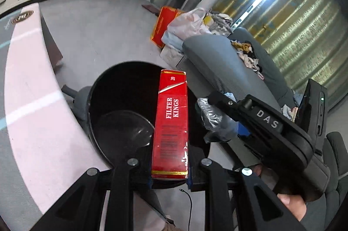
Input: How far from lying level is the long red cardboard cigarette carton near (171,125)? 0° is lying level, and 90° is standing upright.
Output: 5 degrees
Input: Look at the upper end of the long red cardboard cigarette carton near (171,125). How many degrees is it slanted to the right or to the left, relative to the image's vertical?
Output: 2 degrees right
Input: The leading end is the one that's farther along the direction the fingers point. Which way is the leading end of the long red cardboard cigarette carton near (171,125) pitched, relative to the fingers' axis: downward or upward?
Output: Up
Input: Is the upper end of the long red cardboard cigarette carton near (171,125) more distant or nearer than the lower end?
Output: More distant
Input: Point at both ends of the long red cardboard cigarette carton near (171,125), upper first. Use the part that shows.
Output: (172,70) and (169,180)
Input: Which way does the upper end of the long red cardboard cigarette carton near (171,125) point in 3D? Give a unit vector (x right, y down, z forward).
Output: (0.02, -0.90, 0.43)
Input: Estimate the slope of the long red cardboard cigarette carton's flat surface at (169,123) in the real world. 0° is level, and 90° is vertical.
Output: 29 degrees
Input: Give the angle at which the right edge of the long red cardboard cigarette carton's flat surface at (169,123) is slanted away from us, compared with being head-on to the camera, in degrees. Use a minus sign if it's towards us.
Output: 1
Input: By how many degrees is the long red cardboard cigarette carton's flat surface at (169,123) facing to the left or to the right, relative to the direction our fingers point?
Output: 0 degrees
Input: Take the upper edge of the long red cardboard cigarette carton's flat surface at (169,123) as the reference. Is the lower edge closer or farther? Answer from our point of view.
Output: Closer
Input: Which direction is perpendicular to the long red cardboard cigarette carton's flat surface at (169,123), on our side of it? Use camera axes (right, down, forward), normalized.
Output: (0.05, -0.43, -0.90)
